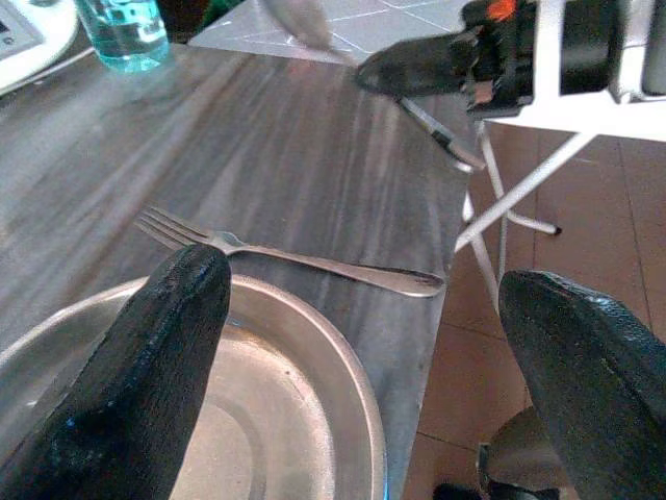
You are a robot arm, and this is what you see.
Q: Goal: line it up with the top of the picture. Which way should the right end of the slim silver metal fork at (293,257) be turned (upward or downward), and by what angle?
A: turn it upward by 13 deg
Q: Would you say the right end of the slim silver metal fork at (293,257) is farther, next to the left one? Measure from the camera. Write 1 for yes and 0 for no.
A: 0
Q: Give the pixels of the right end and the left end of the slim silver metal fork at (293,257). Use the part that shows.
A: (442,291) and (135,222)
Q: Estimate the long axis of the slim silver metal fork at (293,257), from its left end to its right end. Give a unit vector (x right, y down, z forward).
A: [0.96, 0.21, -0.20]
